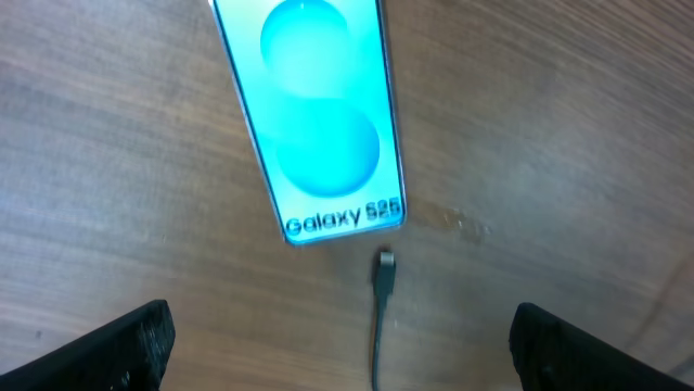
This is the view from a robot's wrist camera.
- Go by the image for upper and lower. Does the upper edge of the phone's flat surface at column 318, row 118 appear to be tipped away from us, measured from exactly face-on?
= no
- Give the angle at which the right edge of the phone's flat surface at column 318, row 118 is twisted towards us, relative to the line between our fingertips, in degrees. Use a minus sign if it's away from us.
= -4
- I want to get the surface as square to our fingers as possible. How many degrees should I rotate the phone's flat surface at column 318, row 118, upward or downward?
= turn it 2° down
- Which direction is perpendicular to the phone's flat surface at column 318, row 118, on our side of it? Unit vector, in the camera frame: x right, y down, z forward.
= x=0.06, y=0.40, z=-0.91
